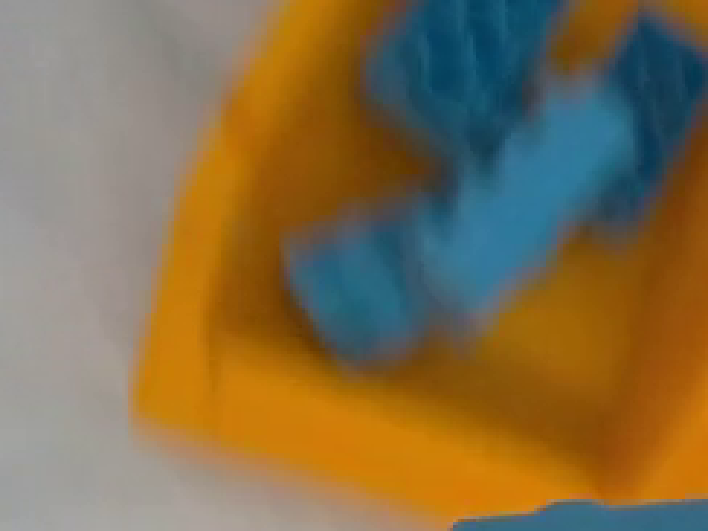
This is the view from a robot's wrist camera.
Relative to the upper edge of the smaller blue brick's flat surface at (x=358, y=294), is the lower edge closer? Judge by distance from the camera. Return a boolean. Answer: true
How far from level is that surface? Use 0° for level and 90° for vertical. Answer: 4°
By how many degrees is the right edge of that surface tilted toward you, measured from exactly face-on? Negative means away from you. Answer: -2
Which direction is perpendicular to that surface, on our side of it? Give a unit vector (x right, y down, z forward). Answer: [0.03, -0.32, -0.95]
